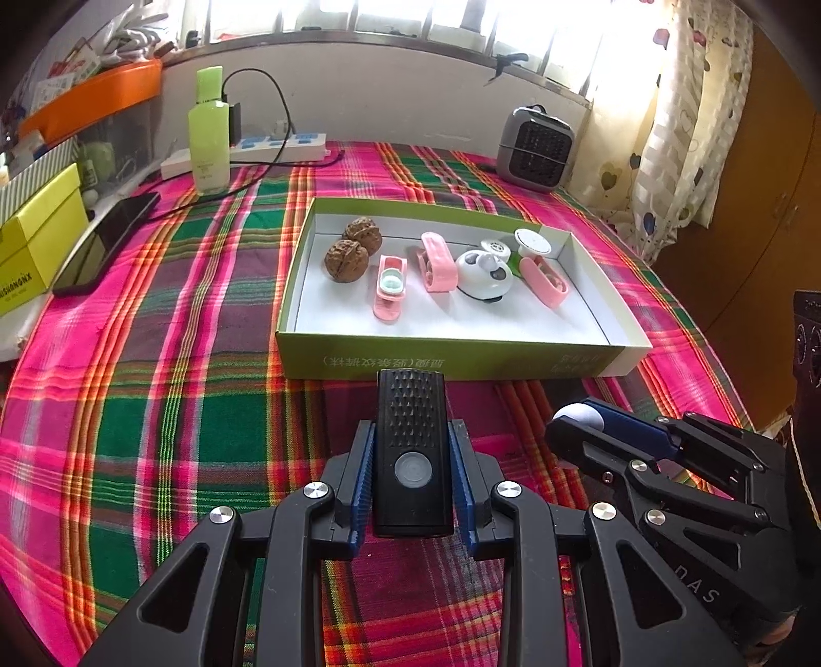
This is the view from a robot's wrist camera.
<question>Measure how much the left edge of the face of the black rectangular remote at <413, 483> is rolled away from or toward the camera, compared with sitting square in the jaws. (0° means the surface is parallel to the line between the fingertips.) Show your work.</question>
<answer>Normal (right, down, forward): [0.10, -0.54, -0.83]
Line between the fingertips: [1.00, 0.01, 0.01]
Result: 5 degrees toward</answer>
